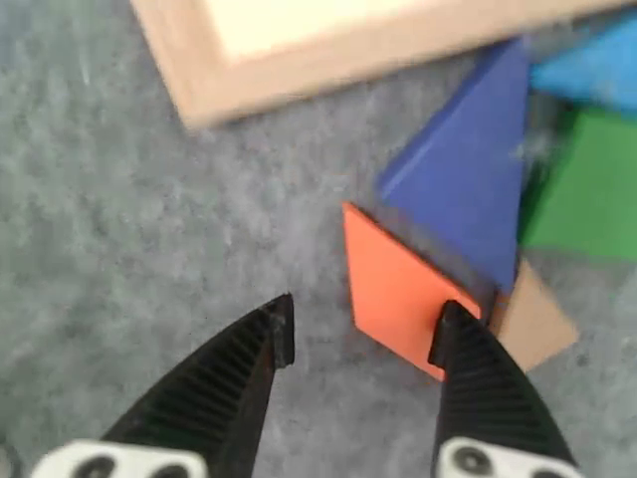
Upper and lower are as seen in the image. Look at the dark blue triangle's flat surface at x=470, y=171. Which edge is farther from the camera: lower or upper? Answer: Lower
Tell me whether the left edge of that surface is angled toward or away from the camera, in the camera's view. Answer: Toward
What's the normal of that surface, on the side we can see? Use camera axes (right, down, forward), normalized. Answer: (0.08, 0.45, -0.89)
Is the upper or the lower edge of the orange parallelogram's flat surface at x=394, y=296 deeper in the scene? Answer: Lower
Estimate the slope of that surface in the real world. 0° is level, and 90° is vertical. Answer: 1°
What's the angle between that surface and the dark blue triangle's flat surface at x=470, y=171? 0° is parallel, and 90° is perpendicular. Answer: 2°
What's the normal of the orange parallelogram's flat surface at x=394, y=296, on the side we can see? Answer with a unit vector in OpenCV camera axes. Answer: (0.05, 0.42, -0.90)
